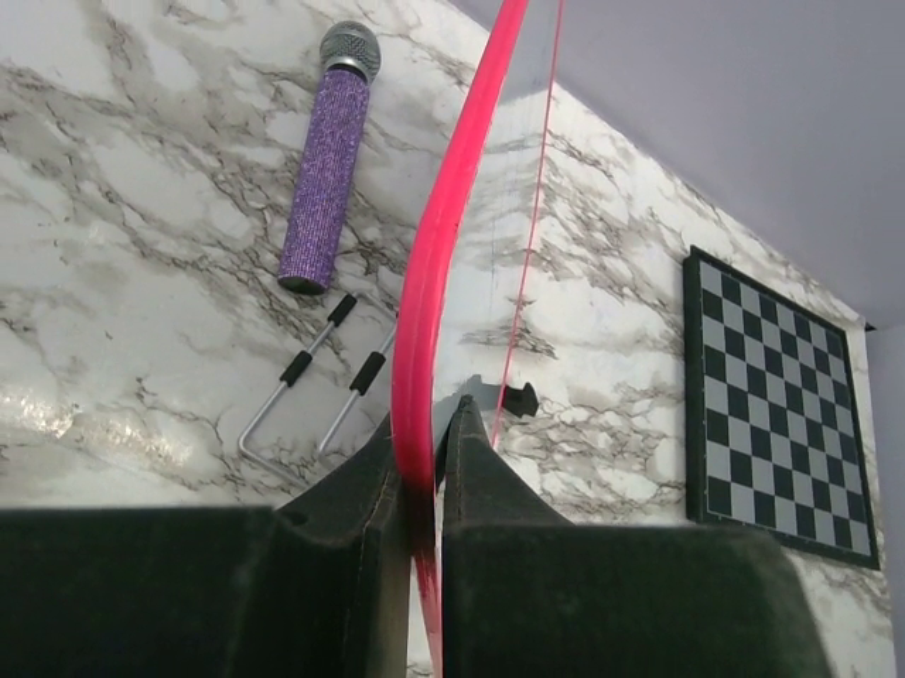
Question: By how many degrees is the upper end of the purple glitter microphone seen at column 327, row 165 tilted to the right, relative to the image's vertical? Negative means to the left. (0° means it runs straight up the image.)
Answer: 12

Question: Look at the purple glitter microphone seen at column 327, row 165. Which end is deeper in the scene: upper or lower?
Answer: The upper end

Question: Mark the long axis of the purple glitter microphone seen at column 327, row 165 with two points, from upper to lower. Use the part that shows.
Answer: column 357, row 23 and column 301, row 293

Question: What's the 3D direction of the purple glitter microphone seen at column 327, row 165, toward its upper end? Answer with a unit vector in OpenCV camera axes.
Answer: (0.09, -0.93, 0.35)

